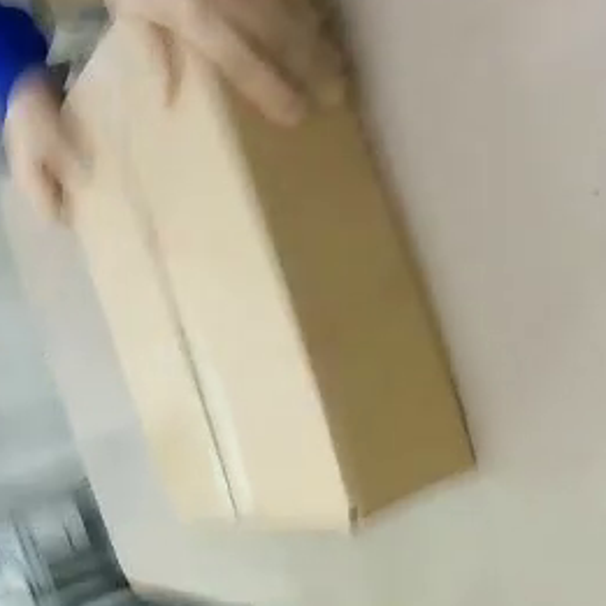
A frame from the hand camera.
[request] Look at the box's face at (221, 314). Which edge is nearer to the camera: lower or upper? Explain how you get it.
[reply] Normal (right, down, forward): x=-0.78, y=0.23, z=-0.58
Result: the upper edge
